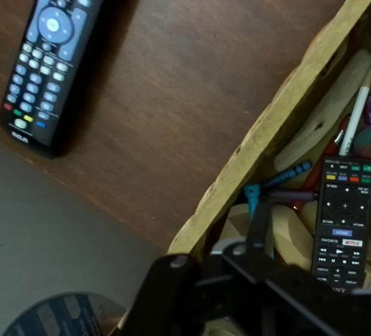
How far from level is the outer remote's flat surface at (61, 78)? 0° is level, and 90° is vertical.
5 degrees.
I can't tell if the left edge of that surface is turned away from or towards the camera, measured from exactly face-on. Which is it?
Away.
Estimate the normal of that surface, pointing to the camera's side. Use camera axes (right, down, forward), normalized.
x=-0.22, y=0.32, z=-0.92
